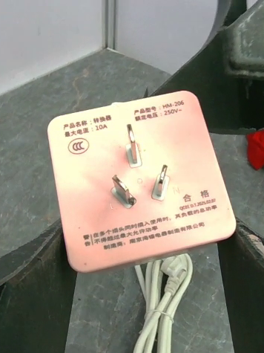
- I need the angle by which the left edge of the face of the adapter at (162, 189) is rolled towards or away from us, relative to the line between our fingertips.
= 1 degree towards
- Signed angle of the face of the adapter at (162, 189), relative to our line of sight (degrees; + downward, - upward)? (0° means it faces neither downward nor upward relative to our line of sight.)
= -16
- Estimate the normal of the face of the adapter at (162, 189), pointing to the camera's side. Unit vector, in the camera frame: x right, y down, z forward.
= x=-0.05, y=-0.32, z=-0.95
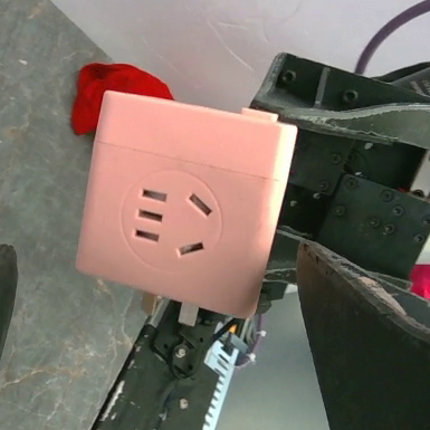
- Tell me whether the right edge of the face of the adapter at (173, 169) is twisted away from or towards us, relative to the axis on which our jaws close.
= towards
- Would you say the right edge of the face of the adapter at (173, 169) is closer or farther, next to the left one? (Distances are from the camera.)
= closer
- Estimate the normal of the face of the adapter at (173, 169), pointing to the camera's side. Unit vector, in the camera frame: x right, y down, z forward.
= x=-0.14, y=0.16, z=-0.98
